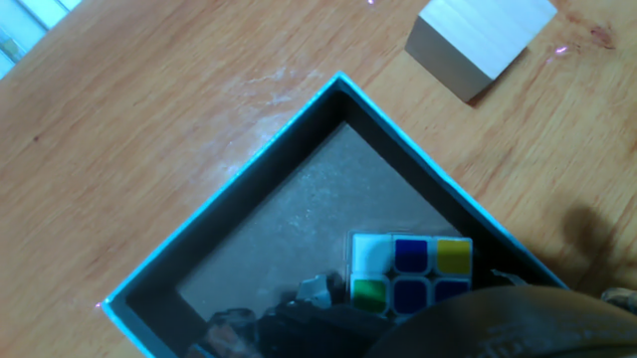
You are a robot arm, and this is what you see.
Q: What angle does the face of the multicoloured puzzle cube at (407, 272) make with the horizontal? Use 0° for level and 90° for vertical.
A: 3°
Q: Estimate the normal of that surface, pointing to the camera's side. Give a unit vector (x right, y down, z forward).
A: [0.01, -0.04, -1.00]
